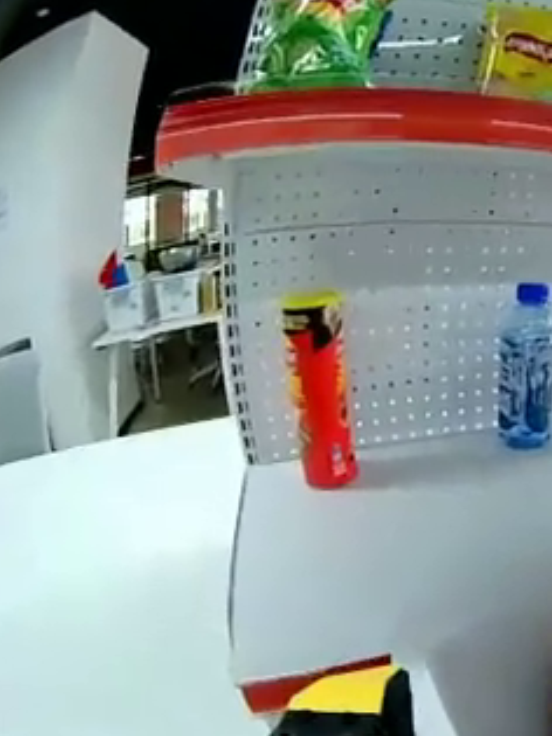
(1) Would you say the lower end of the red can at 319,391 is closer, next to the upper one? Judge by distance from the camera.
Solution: no
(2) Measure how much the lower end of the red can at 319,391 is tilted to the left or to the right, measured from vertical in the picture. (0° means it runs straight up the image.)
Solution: right by 6°
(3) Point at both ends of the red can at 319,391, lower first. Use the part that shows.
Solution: 334,487 and 312,293
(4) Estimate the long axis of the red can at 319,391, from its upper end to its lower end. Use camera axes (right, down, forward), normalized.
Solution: x=0.14, y=0.95, z=0.27
